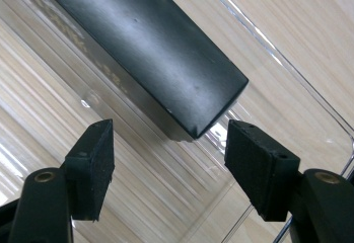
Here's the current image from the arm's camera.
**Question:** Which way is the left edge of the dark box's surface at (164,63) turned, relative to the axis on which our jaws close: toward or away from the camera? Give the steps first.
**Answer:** Normal (right, down, forward): [0.26, -0.07, -0.96]
Line between the fingertips: [0.99, 0.01, 0.12]
Result: toward the camera

